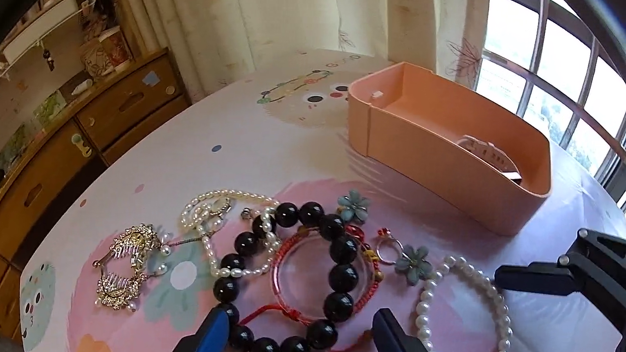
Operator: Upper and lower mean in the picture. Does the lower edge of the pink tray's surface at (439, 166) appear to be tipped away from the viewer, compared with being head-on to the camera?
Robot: Yes.
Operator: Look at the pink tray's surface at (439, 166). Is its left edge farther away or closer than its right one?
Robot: Farther away.
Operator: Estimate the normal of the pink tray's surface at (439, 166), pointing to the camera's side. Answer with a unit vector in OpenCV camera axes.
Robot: [-0.66, 0.57, -0.49]
